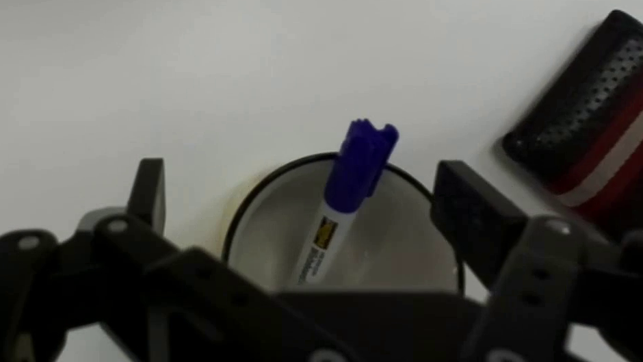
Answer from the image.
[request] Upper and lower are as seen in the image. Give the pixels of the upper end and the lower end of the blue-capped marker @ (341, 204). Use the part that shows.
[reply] (382, 121) and (300, 289)
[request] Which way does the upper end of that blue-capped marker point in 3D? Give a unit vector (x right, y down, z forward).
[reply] x=0.30, y=-0.69, z=-0.66
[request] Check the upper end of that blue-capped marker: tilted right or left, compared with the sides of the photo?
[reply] right
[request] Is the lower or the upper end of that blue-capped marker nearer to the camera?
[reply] the upper end
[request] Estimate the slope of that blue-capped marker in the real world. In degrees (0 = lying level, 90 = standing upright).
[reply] 42°
